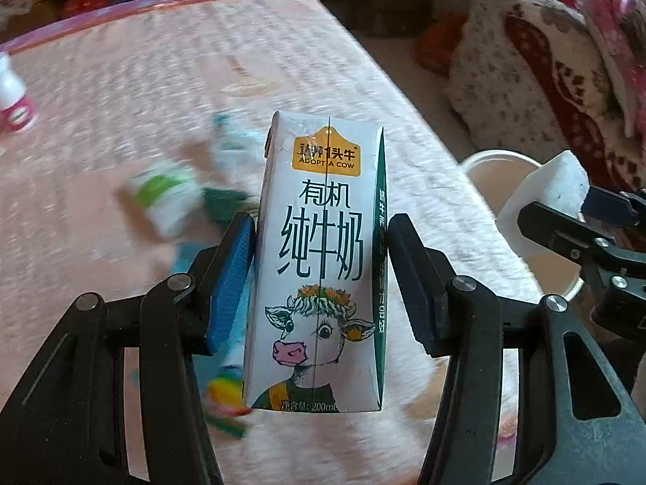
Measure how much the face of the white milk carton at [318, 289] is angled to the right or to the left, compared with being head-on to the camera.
right by 7 degrees
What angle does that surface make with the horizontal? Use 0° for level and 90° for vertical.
15 degrees
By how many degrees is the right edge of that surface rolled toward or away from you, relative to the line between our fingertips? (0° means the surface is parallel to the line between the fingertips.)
away by 7 degrees
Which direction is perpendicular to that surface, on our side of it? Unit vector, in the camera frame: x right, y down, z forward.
x=0.14, y=-0.20, z=-0.97
